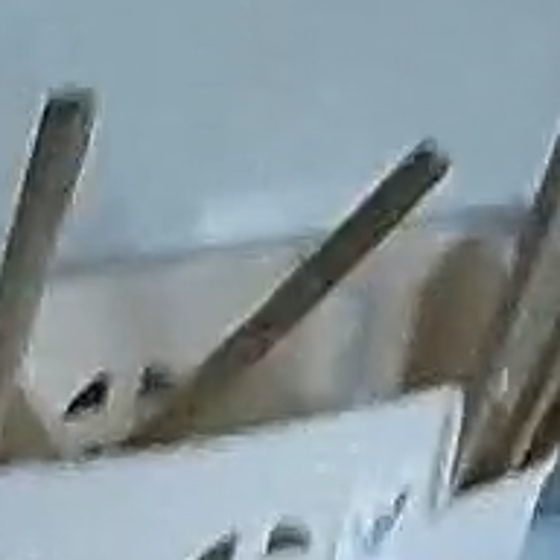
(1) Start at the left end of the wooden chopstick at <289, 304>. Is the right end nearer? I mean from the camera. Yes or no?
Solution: yes
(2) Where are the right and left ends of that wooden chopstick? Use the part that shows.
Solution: <441, 152> and <135, 454>
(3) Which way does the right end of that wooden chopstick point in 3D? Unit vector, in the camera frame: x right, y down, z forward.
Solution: (0.66, -0.65, -0.37)
